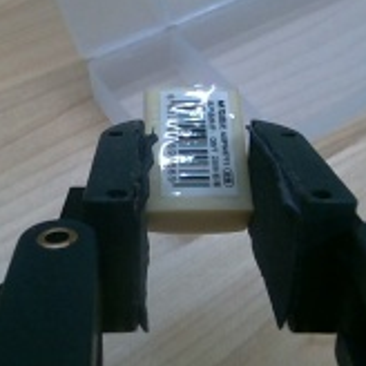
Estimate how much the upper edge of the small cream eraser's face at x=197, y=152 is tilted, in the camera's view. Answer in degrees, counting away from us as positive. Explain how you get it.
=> Normal (right, down, forward): x=0.07, y=-0.46, z=-0.88
Result: 31
